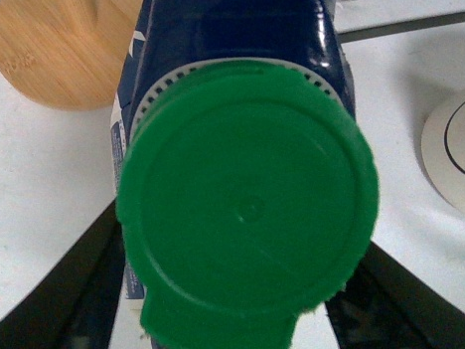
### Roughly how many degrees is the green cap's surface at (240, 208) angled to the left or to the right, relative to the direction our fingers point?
Right by 2 degrees.

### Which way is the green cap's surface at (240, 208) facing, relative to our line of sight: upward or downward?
Down.

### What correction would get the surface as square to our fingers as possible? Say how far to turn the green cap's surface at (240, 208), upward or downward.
Turn it down by 15 degrees.

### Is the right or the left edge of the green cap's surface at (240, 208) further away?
Right.

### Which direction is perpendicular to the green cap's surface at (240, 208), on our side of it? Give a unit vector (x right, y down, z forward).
x=0.17, y=0.40, z=-0.90

